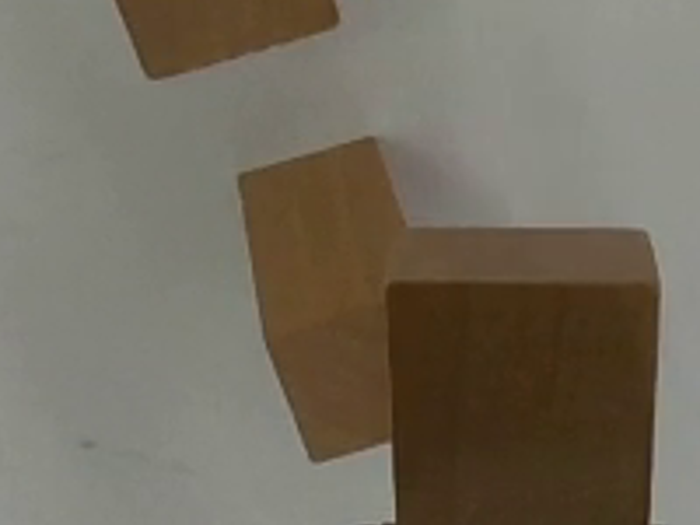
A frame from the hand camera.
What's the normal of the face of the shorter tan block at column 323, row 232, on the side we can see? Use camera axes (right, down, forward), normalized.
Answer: x=-0.25, y=-0.81, z=-0.53
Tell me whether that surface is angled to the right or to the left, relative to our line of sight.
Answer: To the left.
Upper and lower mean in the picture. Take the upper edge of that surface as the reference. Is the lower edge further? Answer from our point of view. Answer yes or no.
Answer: No.
